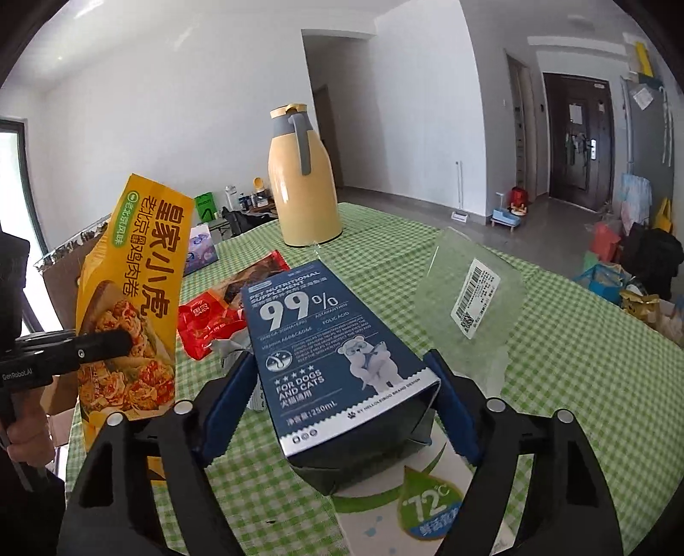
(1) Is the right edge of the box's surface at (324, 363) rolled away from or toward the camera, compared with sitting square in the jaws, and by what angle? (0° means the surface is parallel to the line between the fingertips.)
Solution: 7° toward the camera
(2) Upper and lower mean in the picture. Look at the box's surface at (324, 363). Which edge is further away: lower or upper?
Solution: The upper edge
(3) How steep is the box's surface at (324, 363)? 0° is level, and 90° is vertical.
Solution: 3°
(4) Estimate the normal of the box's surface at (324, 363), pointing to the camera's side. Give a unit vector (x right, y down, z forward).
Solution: x=-0.12, y=-0.84, z=-0.53
